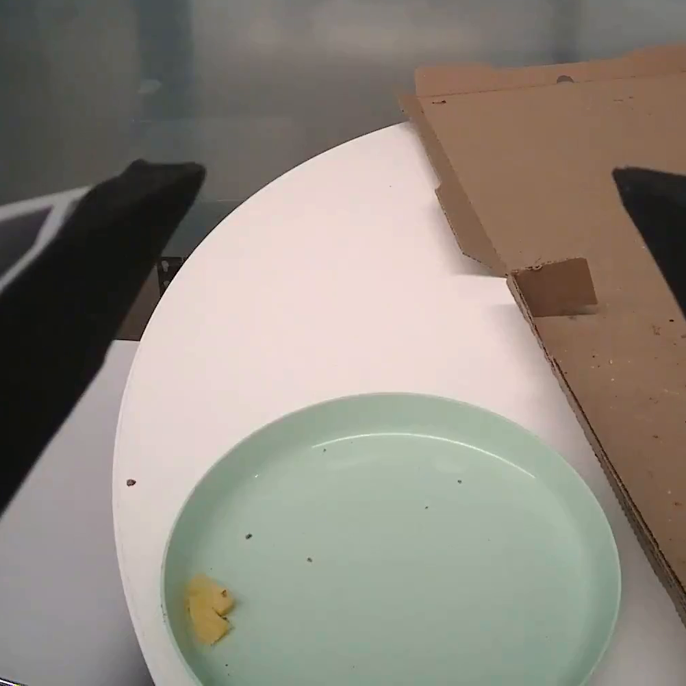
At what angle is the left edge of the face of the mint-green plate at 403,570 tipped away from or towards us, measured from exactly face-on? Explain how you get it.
Normal (right, down, forward): x=-0.03, y=-0.76, z=-0.65
Result: 0 deg.
